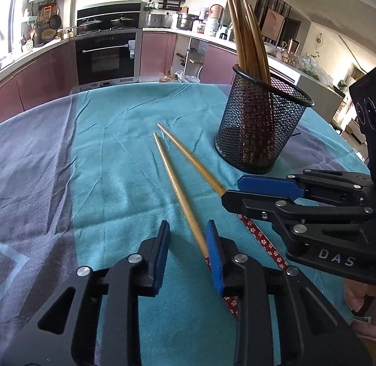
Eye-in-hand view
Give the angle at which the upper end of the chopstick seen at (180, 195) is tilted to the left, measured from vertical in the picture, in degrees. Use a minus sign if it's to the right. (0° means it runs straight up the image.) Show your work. Ends: upper (153, 133); lower (208, 257)
Result: 24
